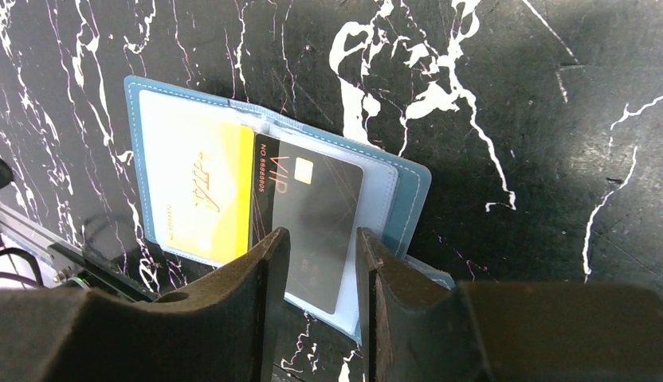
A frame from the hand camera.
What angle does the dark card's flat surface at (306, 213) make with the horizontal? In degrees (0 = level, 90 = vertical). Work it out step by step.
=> Normal (right, down, forward): (-0.46, 0.36, -0.81)
Up: (-0.53, 0.35, -0.78)
Result: 4°
